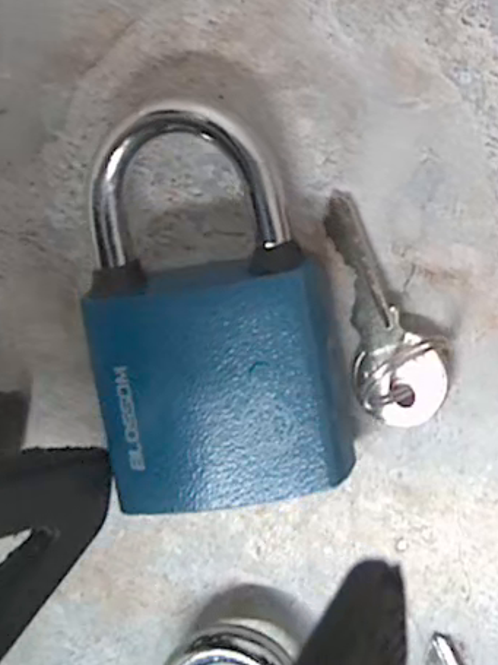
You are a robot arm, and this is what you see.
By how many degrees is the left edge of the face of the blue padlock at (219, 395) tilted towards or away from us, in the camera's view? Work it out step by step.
Normal (right, down, forward): x=-0.34, y=0.36, z=-0.87
Result: 23 deg away
